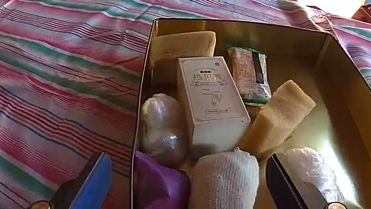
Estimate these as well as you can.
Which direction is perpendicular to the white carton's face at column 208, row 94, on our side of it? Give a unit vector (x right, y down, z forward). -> (0.06, -0.70, -0.71)
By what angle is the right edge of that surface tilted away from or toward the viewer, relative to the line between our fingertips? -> 3 degrees away from the viewer.
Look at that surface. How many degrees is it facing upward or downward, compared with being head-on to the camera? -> 47 degrees upward.
